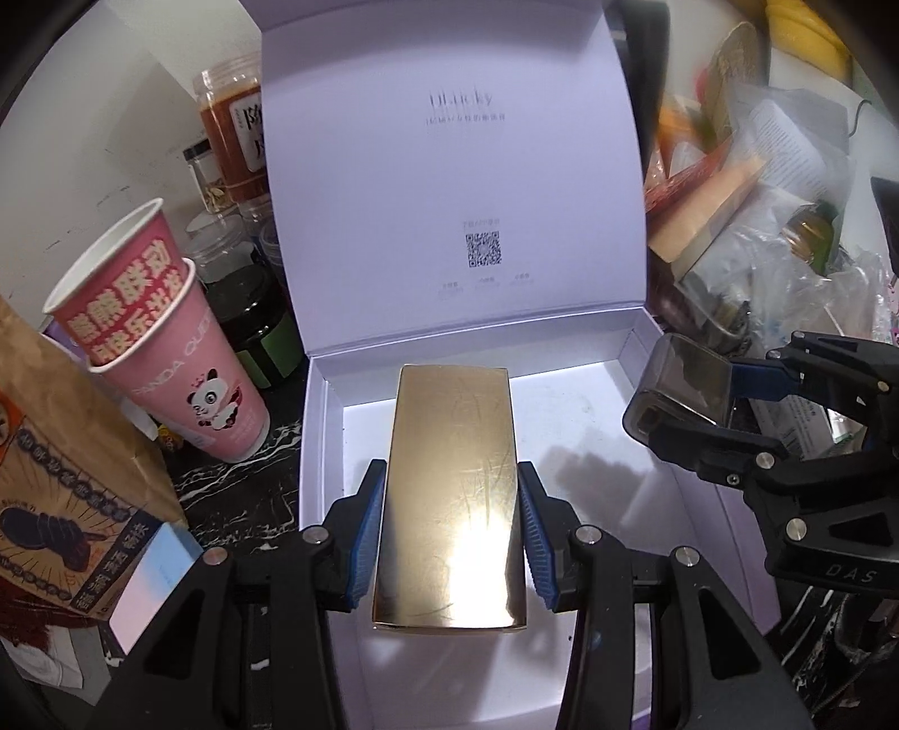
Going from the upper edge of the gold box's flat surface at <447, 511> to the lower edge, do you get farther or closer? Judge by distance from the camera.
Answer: Closer.
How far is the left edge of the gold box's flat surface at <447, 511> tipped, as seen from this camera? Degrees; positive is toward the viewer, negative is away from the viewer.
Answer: 2
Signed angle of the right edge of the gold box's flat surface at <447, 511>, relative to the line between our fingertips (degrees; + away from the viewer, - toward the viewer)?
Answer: 1
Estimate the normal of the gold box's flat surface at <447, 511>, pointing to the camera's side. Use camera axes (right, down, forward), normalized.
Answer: x=0.04, y=-0.66, z=-0.75
